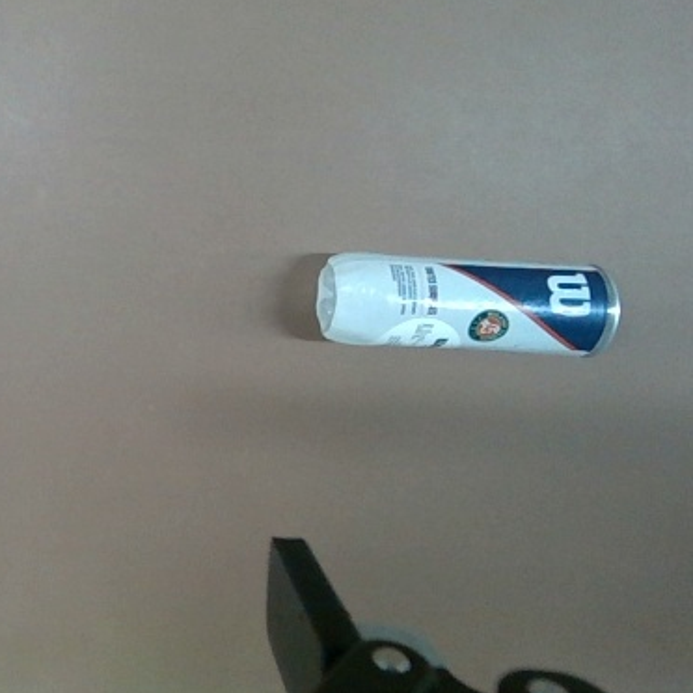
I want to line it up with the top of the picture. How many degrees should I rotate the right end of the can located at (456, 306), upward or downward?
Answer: Turn it 3° upward
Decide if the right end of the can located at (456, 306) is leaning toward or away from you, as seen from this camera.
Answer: Away from me
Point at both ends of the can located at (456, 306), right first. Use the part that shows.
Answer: (619, 314) and (318, 299)
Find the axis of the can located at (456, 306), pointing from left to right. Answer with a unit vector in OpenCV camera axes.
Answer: [0.96, 0.04, 0.28]
